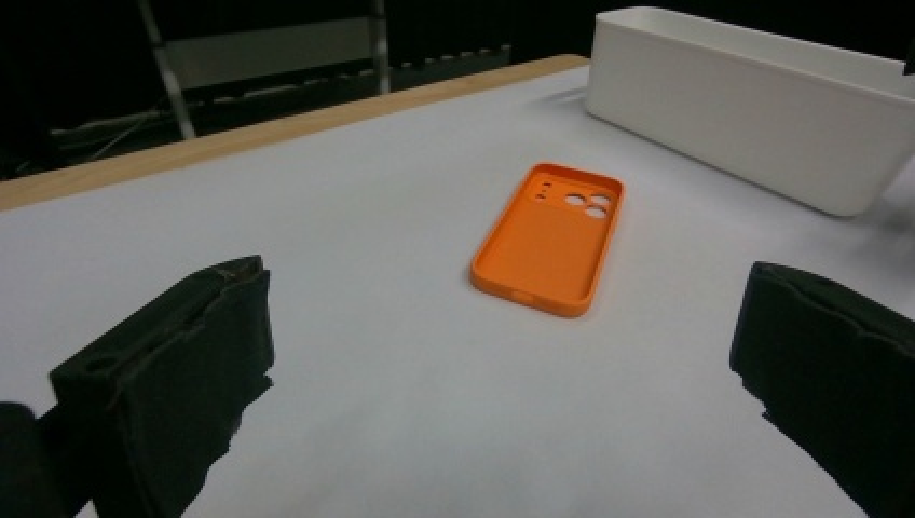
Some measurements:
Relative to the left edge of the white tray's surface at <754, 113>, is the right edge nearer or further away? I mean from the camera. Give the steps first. Normal (right, down, forward): x=-0.77, y=0.42, z=-0.49
Result: nearer
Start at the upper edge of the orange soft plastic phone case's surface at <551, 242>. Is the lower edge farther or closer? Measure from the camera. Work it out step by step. Normal (right, down, forward): x=0.04, y=-0.76, z=-0.65
Result: closer
